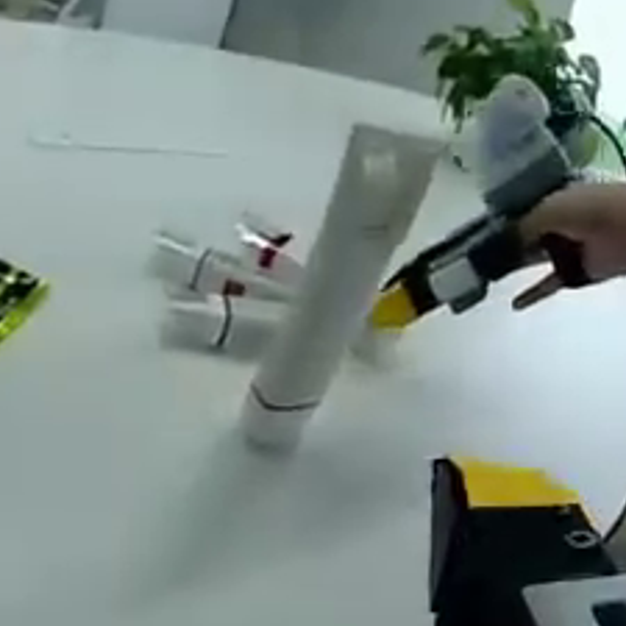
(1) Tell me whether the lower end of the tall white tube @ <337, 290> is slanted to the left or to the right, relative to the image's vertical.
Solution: to the left
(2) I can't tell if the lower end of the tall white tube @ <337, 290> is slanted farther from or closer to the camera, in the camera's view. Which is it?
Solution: farther from the camera
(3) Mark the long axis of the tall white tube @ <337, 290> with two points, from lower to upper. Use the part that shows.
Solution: <256, 446> and <406, 129>
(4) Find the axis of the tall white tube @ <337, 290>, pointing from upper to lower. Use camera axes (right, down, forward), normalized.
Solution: (-0.37, 0.79, 0.48)
